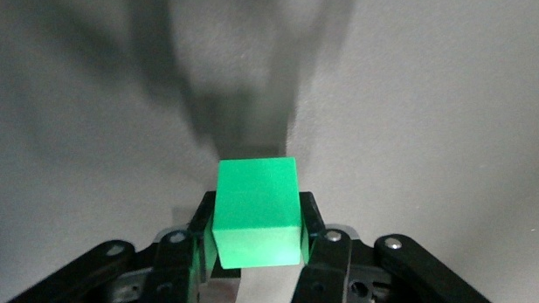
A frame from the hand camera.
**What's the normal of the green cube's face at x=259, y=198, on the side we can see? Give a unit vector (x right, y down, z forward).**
(-0.03, -0.61, -0.79)

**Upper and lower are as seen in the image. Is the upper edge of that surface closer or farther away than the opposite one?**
farther away

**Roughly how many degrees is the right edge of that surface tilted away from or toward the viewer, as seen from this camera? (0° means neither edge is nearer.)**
toward by 4 degrees

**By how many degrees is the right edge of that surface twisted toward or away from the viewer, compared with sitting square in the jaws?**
away by 1 degree

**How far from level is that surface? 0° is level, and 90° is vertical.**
84 degrees

